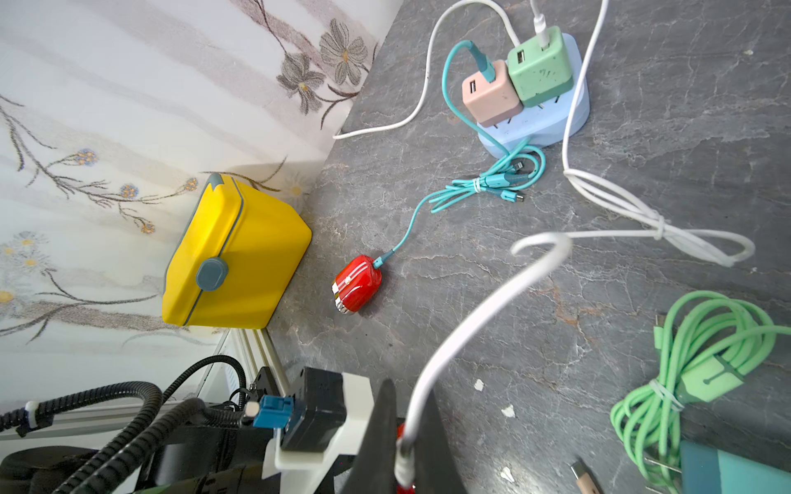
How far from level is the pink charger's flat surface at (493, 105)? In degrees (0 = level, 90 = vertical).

86 deg

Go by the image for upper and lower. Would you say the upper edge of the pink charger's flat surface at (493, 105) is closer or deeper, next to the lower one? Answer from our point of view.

closer

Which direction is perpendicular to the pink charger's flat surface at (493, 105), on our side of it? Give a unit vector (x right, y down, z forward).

(-0.01, 0.96, -0.29)

